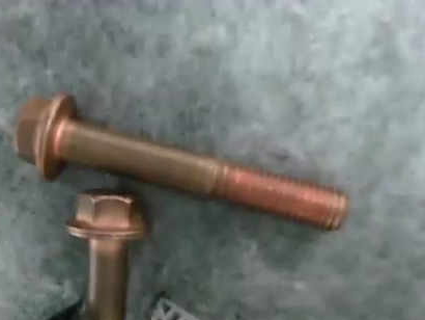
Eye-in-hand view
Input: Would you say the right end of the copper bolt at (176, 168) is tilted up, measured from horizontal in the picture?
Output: nope
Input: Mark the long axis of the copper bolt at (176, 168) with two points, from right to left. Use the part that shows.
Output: (346, 215) and (17, 124)
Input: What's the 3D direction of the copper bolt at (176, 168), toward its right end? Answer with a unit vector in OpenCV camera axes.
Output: x=0.96, y=0.28, z=-0.02
